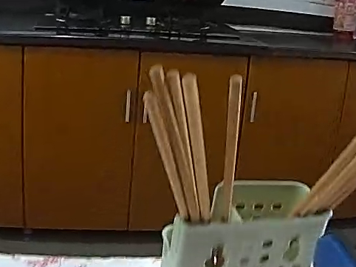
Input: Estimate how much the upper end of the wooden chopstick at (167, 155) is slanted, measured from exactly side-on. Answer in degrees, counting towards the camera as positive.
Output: 44
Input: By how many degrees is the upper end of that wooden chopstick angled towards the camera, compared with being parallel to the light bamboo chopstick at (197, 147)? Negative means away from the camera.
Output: -1
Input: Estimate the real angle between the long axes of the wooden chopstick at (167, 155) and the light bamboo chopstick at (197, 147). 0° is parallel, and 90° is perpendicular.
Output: 4°.
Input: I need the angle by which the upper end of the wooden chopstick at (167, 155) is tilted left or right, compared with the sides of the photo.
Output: 16° left.
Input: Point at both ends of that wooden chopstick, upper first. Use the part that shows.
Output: (148, 90) and (185, 220)
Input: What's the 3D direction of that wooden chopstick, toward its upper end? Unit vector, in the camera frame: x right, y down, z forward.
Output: x=-0.19, y=-0.73, z=-0.66
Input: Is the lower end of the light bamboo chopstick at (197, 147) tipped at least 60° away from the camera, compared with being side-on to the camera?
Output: No.
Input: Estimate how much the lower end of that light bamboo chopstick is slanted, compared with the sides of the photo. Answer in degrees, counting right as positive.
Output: 6
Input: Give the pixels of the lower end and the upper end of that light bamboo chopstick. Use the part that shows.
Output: (205, 220) and (188, 73)
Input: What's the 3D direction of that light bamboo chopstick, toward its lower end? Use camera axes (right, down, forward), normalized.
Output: x=0.11, y=0.74, z=0.67
